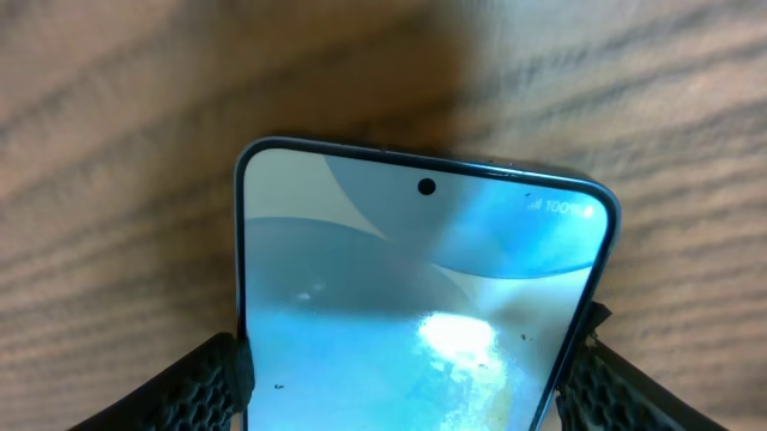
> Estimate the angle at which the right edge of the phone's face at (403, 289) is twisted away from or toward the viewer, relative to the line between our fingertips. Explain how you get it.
Normal (right, down, forward): (-0.06, 0.34, -0.94)
Line between the fingertips: (1.00, 0.01, 0.00)
Result: 3° toward
